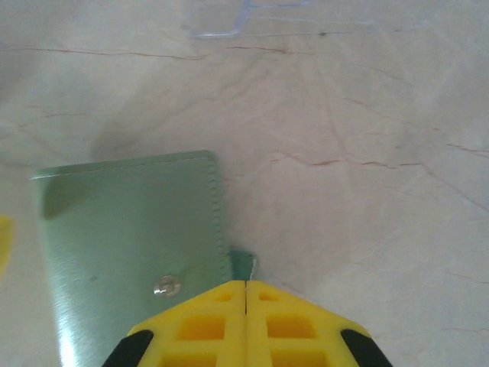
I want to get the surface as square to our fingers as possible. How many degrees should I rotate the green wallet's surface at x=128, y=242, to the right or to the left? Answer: Turn it to the left by 5 deg.
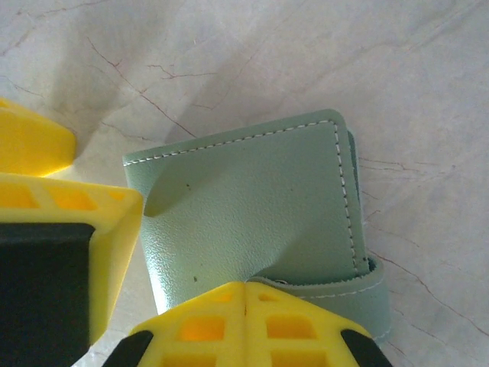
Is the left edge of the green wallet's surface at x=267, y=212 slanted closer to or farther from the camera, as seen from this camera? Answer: Farther from the camera.
